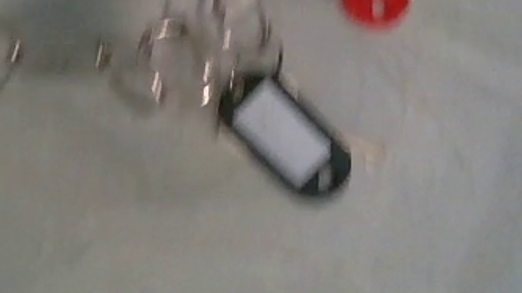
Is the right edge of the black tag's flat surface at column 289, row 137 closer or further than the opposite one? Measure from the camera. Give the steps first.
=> Normal (right, down, forward): [0.28, 0.26, -0.92]
Result: further
